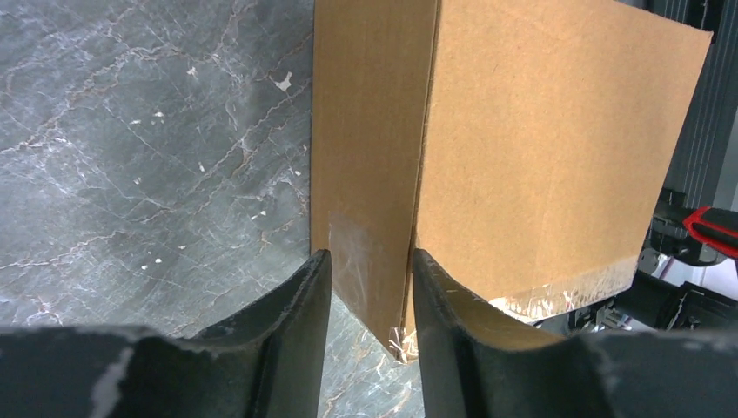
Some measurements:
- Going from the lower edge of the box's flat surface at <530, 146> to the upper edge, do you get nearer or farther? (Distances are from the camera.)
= nearer
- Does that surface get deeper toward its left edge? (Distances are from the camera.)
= no
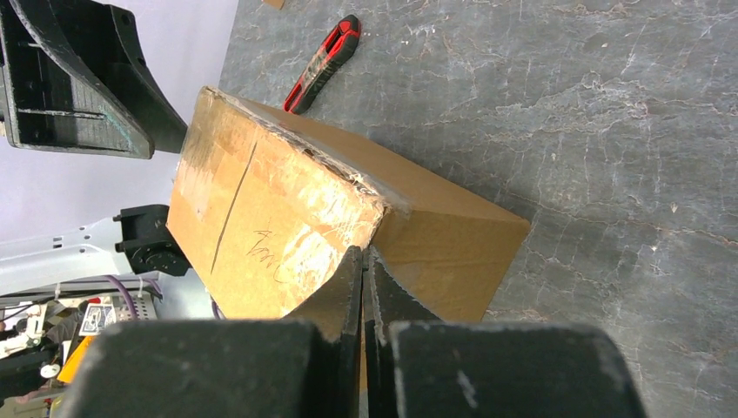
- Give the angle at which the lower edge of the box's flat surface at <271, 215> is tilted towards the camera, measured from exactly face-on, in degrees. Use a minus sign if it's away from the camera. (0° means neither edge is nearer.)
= 7
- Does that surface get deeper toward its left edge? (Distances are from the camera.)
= yes
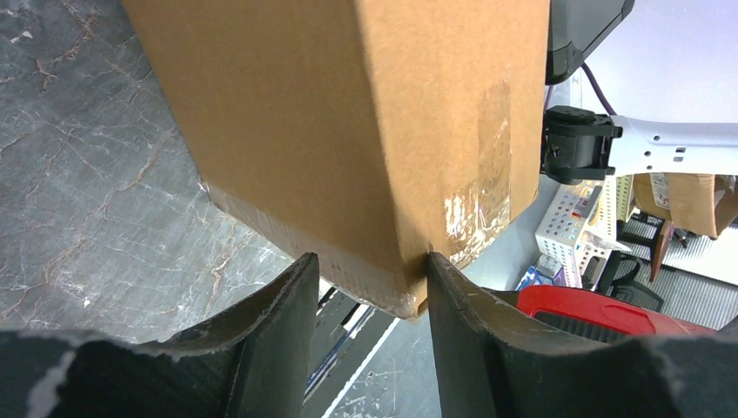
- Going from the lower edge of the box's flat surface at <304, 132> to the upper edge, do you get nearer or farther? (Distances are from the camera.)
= nearer
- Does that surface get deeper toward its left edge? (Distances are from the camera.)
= yes
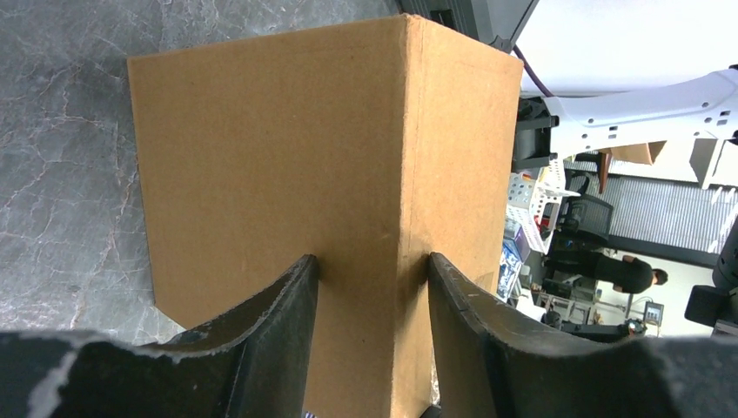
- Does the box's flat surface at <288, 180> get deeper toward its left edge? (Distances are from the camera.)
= yes
